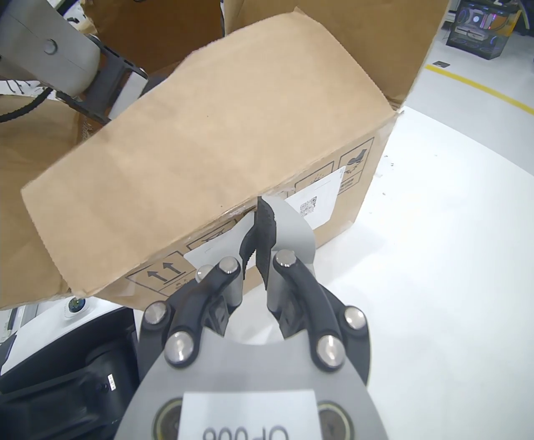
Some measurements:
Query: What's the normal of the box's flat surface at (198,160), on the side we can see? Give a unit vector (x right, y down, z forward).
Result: [0.04, -0.15, -0.99]
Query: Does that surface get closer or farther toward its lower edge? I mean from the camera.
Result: closer
